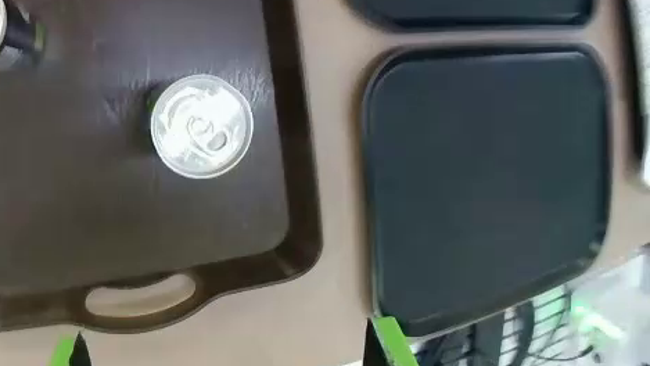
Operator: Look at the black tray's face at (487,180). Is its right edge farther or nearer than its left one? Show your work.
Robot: Normal (right, down, forward): x=0.39, y=0.17, z=-0.91
Result: Farther.
